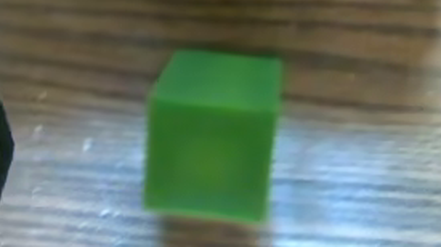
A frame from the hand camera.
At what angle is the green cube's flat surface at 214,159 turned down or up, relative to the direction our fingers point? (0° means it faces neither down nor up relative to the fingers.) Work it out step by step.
Normal (right, down, forward): [-0.15, 0.42, -0.90]
Fingers: [0.07, -0.71, 0.70]
Result: 20 degrees up
